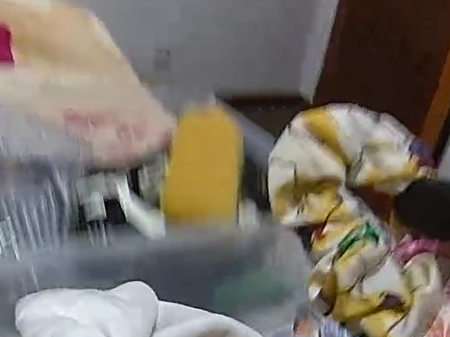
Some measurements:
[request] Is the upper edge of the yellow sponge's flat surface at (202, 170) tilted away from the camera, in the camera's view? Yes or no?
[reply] Yes.
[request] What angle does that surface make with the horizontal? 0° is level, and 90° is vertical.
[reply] 40 degrees.
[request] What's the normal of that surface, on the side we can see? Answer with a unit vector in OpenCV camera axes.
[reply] x=-0.02, y=-0.50, z=-0.86
